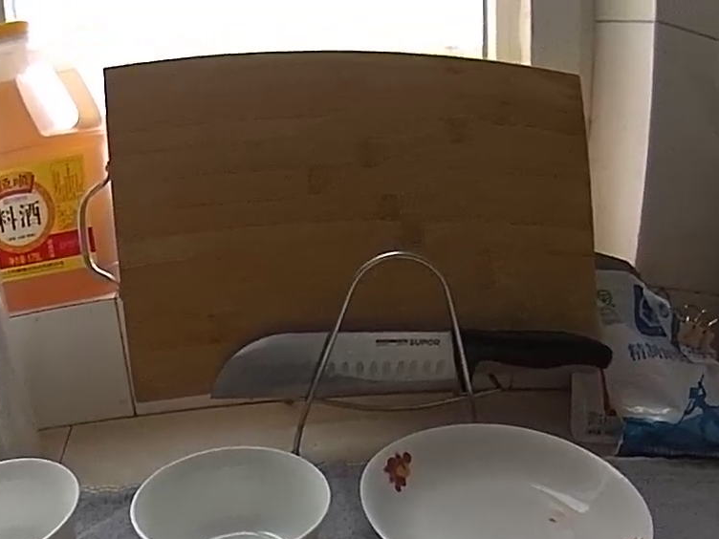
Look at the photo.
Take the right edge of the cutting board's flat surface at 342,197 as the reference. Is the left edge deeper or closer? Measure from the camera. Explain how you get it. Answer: Normal (right, down, forward): (0.23, -0.05, -0.97)
Result: closer
